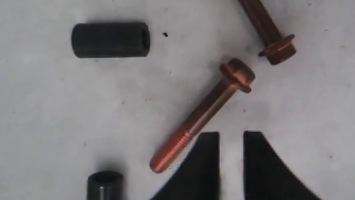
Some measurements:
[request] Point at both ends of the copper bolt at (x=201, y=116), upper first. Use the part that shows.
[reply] (x=246, y=65) and (x=152, y=170)
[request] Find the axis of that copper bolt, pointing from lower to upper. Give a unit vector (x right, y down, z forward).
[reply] (0.63, -0.71, -0.31)
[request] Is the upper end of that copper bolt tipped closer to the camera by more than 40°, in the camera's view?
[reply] No
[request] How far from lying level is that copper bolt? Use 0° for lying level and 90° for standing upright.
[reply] 6°
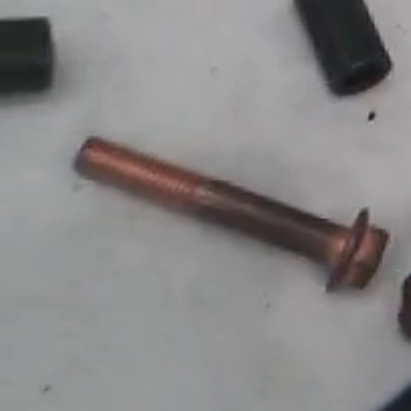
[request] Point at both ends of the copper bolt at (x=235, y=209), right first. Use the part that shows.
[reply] (x=380, y=261) and (x=79, y=152)
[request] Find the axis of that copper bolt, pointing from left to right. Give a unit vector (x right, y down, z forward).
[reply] (0.92, 0.40, -0.06)
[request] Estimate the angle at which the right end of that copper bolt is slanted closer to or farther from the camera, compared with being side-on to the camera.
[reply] Closer by 2°
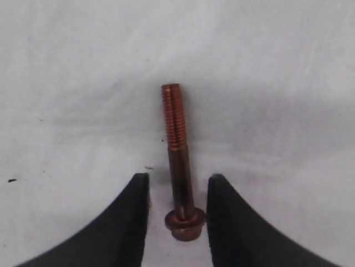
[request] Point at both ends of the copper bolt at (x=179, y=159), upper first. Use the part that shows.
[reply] (x=170, y=84) and (x=188, y=241)
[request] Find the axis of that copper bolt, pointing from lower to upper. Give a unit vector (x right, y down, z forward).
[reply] (-0.11, -0.97, -0.23)
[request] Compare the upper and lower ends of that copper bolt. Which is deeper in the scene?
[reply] Lower
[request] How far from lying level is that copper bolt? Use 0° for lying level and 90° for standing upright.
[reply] 4°
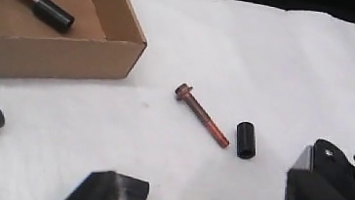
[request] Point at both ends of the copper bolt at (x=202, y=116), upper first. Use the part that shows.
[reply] (x=178, y=86) and (x=227, y=146)
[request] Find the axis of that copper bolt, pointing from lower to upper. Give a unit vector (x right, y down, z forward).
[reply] (-0.62, -0.77, 0.15)
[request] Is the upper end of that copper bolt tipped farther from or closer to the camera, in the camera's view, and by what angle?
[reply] Farther by 5°
